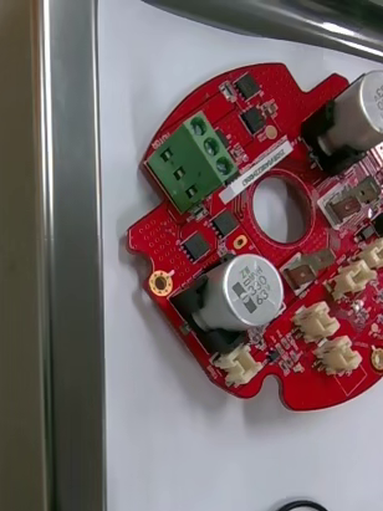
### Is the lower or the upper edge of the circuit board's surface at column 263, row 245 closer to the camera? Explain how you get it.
Normal (right, down, forward): [0.54, -0.22, -0.81]
Result: the lower edge

